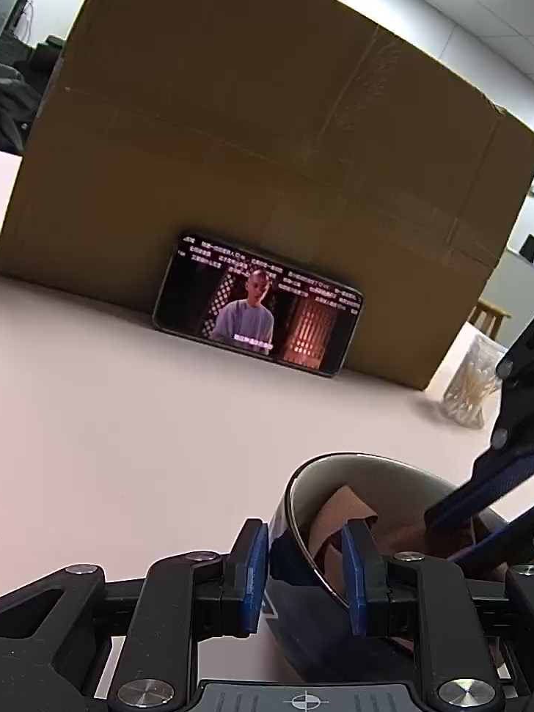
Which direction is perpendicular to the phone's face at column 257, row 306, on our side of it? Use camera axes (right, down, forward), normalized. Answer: x=0.30, y=0.20, z=-0.93
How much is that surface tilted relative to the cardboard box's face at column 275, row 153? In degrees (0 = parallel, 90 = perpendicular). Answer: 13°.
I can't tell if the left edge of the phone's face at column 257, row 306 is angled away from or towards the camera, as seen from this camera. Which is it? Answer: Towards.
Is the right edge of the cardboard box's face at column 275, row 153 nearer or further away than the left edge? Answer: Further away.
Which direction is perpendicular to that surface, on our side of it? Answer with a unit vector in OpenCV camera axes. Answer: x=0.24, y=0.42, z=-0.88
